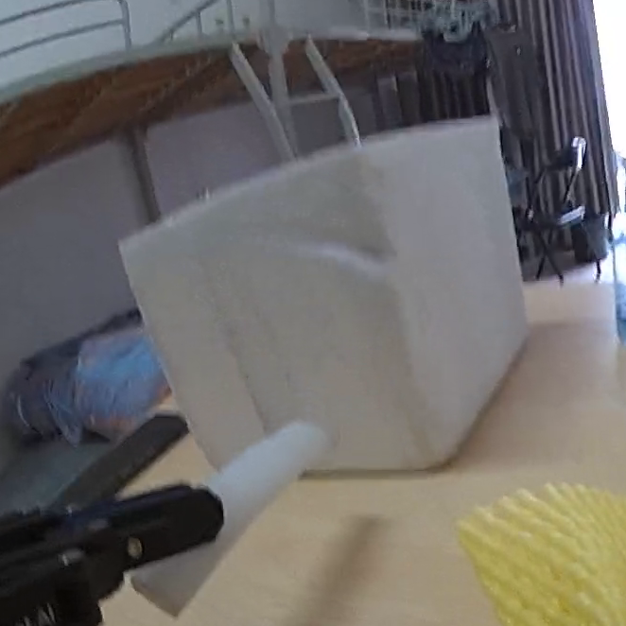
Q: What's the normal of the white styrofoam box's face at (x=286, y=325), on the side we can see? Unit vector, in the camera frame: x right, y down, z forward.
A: [-0.52, 0.38, -0.76]
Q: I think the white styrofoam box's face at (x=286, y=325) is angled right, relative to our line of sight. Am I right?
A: no
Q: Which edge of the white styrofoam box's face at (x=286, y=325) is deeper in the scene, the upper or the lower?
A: lower
